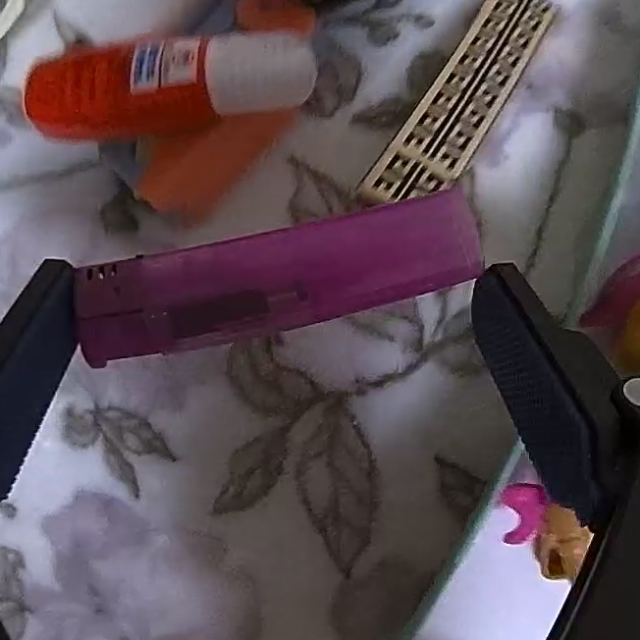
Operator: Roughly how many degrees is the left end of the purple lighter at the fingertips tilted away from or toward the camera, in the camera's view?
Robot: 3 deg toward.
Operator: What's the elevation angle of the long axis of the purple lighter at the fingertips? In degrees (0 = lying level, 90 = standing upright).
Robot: 9 deg.
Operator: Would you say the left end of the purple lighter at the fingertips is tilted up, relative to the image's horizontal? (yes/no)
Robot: No.
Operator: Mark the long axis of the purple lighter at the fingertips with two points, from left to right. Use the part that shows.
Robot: 75,322 and 477,230
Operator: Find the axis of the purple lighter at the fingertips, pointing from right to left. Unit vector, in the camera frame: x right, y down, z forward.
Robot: x=-0.97, y=0.24, z=-0.10
